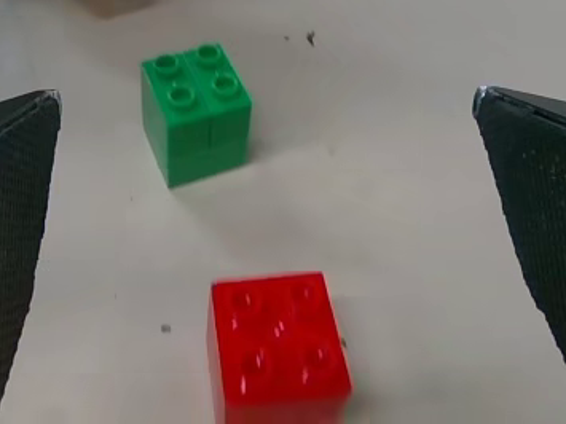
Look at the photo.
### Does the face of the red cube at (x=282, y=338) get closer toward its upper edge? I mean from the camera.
no

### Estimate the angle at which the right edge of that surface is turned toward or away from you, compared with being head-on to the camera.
away by 6 deg

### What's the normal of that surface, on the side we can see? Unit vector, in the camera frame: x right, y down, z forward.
x=0.10, y=-0.47, z=-0.88

